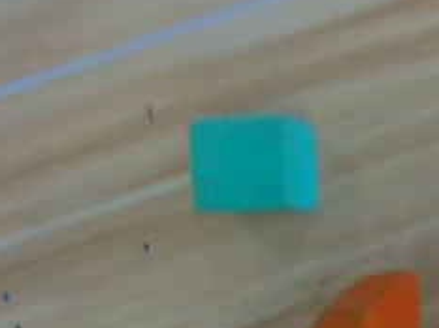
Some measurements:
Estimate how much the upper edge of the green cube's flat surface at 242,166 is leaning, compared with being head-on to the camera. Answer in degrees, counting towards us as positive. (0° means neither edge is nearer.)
-6
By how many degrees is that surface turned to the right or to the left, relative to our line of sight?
24 degrees left
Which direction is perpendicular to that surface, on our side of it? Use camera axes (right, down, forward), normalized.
[-0.42, -0.10, -0.90]
